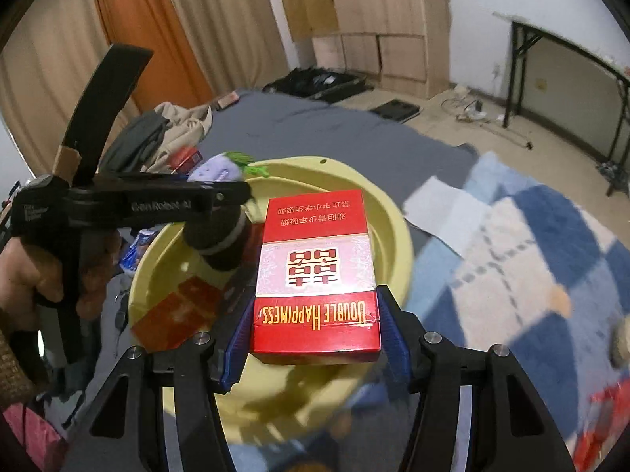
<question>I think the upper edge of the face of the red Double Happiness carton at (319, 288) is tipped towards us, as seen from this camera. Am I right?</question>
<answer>Nope</answer>
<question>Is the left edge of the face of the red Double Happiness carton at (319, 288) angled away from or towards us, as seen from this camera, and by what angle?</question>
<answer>Away from us by 7°</answer>
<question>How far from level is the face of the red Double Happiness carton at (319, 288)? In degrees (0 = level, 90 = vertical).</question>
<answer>8°</answer>
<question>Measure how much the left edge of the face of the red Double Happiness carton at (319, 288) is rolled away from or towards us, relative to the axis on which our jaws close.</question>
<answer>Away from us by 7°</answer>
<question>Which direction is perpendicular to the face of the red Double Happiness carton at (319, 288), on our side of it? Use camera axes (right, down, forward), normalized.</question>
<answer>[-0.12, -0.57, -0.81]</answer>
